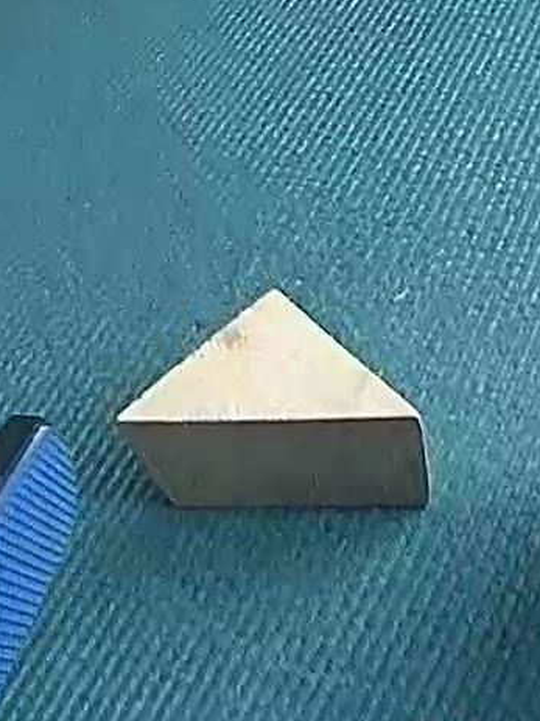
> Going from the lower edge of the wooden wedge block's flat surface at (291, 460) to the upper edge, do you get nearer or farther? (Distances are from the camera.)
nearer
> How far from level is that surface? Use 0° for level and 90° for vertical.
89 degrees
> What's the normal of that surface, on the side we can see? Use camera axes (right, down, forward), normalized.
[-0.07, 0.86, -0.51]
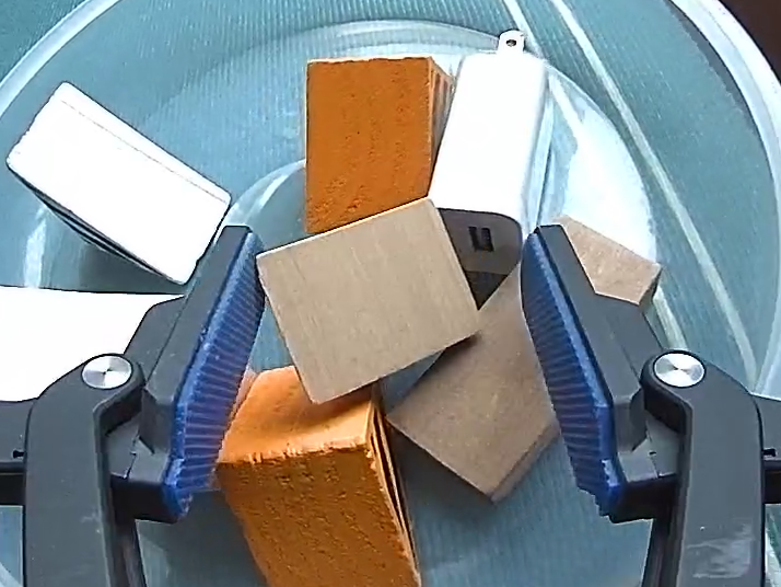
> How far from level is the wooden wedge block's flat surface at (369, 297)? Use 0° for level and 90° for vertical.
41 degrees
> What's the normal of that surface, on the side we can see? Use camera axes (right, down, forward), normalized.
[0.34, 0.02, -0.94]
